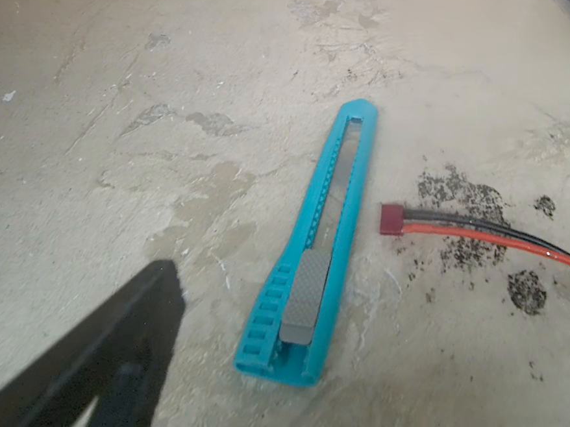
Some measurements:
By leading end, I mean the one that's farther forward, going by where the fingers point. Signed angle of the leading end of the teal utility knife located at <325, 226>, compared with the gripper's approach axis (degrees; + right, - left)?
9
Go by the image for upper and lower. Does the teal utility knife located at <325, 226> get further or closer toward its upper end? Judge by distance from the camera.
Further
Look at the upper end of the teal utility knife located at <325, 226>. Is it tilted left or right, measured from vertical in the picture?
Right
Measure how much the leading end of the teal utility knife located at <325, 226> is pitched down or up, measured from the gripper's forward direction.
5° up
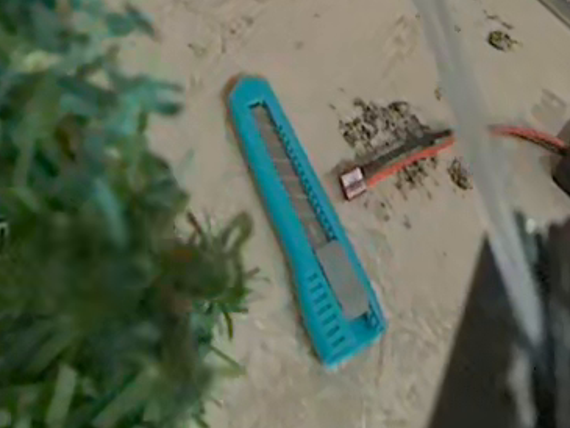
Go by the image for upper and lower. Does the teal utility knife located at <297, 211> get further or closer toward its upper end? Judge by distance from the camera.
Further
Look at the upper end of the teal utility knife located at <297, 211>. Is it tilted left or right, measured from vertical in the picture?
Left
